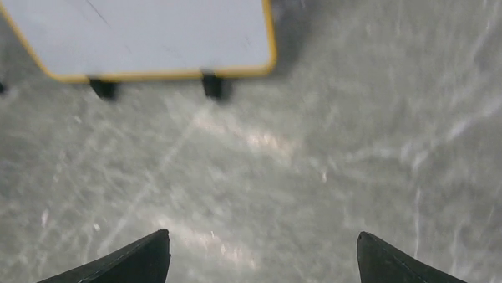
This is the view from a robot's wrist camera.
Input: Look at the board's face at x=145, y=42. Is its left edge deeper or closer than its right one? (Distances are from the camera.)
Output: deeper
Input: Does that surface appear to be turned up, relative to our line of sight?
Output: nope
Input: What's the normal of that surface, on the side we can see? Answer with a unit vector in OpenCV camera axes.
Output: x=-0.29, y=0.60, z=-0.75
